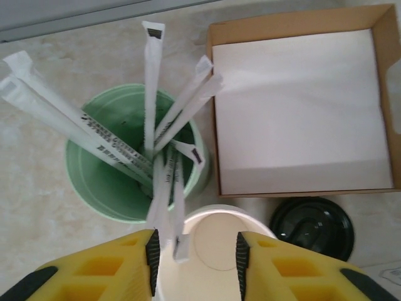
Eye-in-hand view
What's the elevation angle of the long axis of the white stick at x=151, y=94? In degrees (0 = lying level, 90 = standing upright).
57°
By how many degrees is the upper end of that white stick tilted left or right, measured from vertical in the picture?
right by 3°
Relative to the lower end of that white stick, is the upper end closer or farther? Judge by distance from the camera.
closer
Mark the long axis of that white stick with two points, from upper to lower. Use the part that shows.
x=155, y=22 and x=147, y=160
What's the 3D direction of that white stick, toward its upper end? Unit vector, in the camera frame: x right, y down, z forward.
x=0.20, y=-0.56, z=-0.80
